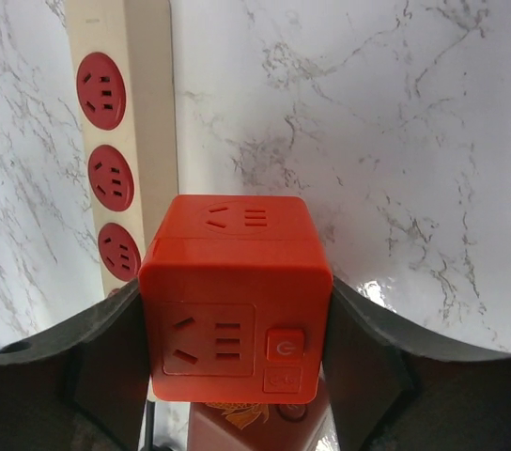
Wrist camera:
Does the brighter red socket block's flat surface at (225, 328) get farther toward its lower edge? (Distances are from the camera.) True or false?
true
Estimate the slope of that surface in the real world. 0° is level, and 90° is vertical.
34°
